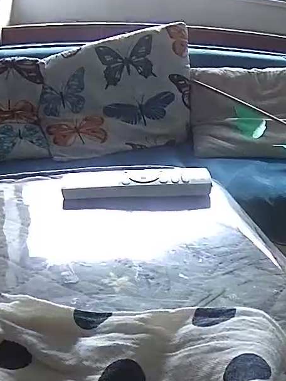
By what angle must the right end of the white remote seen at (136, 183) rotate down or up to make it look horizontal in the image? turn it down by 1 degree
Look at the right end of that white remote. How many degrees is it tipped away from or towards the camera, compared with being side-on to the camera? towards the camera by 1 degree
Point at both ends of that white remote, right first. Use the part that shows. (211, 183) and (61, 185)
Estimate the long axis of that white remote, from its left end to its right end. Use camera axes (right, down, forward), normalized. (1.00, 0.00, 0.00)
